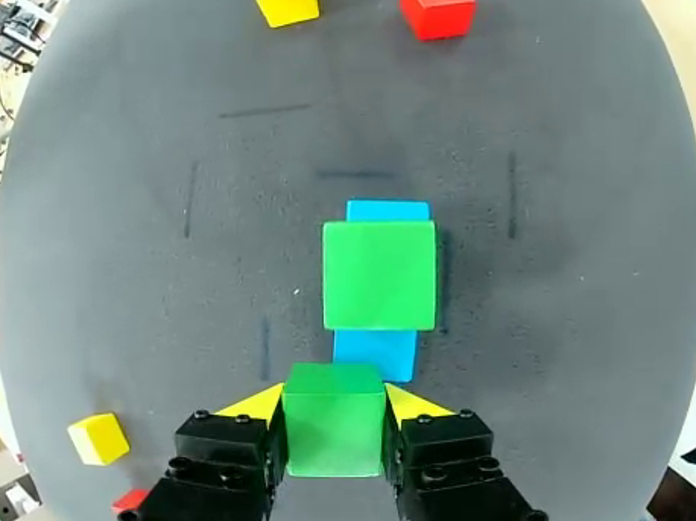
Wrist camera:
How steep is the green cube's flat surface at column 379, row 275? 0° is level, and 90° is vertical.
1°
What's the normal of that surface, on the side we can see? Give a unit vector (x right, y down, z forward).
(-0.11, -0.02, -0.99)
